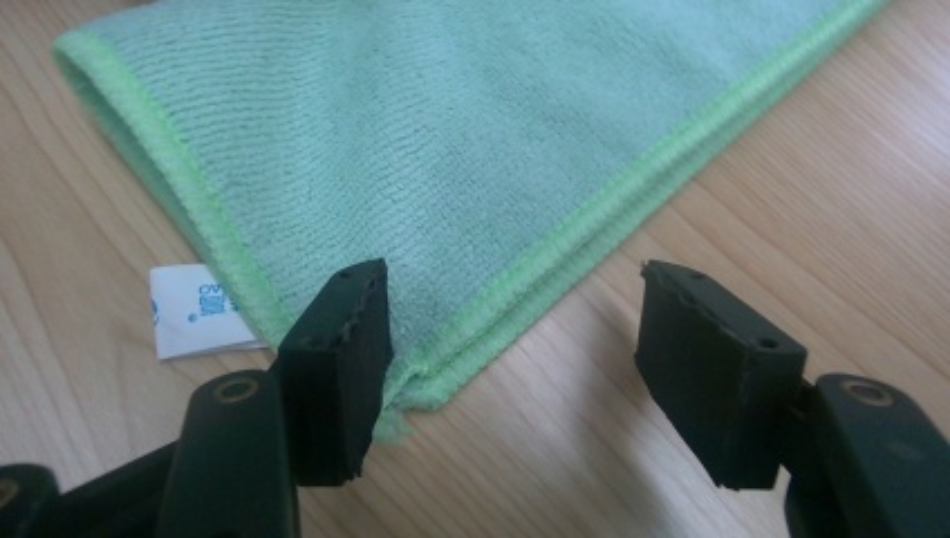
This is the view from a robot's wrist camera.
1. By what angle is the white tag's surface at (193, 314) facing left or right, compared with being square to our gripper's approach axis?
Right by 1 deg
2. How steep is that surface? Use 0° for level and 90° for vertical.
2 deg
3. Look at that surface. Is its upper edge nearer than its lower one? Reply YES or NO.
NO
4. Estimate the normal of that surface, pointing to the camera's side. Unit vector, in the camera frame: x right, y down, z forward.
[0.02, -0.35, -0.94]
